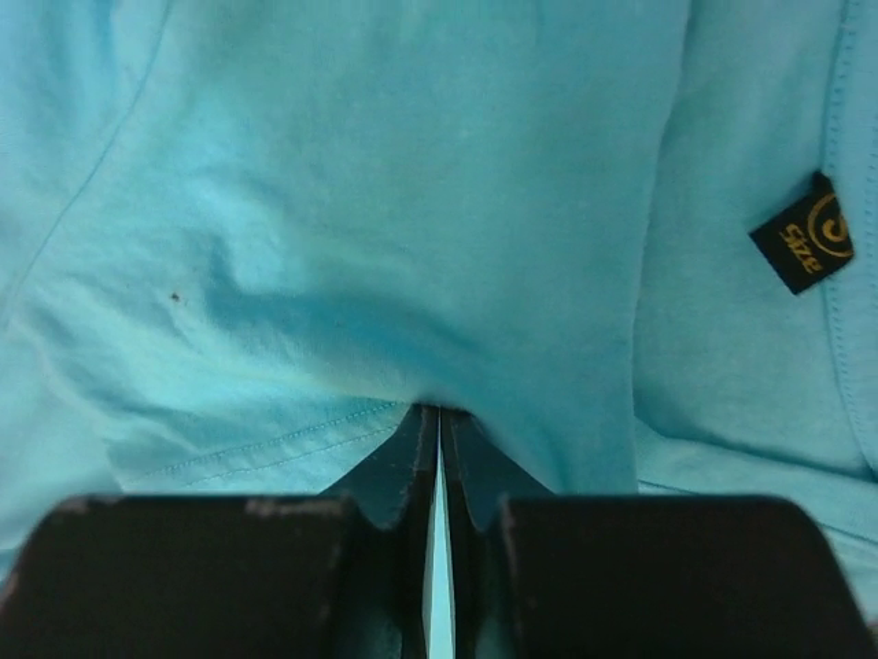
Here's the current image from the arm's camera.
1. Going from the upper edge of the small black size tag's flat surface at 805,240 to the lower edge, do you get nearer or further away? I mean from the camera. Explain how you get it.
Normal (right, down, forward): x=-0.28, y=0.38, z=-0.88
Result: Further away
